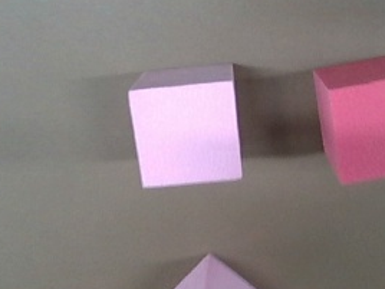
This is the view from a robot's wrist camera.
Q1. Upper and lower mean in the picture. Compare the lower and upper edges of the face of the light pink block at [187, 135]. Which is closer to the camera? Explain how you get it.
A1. Normal (right, down, forward): [-0.06, 0.31, -0.95]
Result: upper

